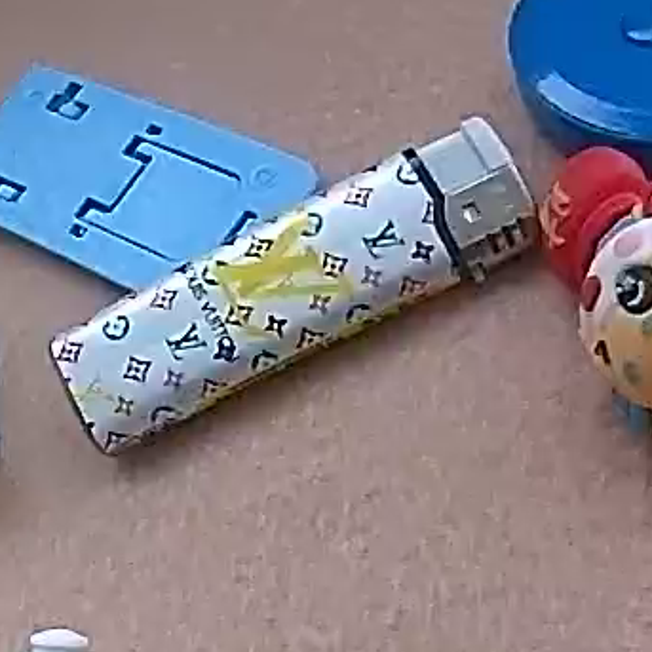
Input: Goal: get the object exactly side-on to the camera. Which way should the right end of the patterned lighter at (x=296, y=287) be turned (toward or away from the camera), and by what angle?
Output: Turn it away from the camera by 2°.
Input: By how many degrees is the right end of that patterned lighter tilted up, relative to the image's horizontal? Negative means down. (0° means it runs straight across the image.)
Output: 28
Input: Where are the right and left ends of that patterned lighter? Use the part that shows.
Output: (x=521, y=174) and (x=74, y=408)
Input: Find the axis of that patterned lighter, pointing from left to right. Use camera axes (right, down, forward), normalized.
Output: [0.88, -0.47, -0.02]
